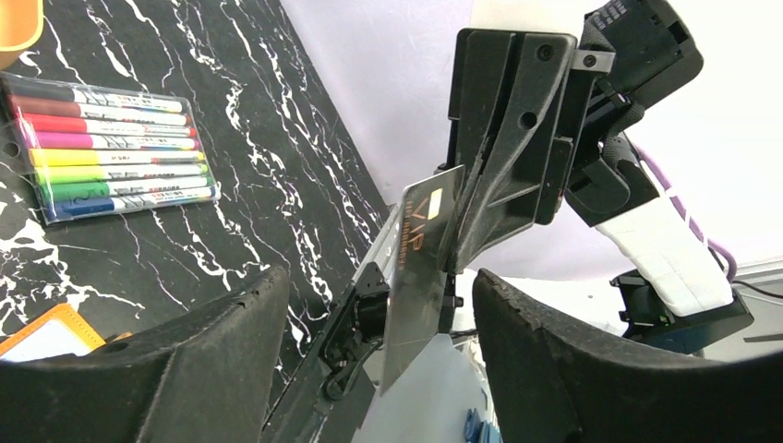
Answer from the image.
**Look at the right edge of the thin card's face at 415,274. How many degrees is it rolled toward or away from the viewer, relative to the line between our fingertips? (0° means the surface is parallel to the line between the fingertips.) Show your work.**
Normal (right, down, forward): [0.85, 0.25, -0.47]
Line between the fingertips: [1.00, 0.00, 0.02]
Result: away by 57 deg

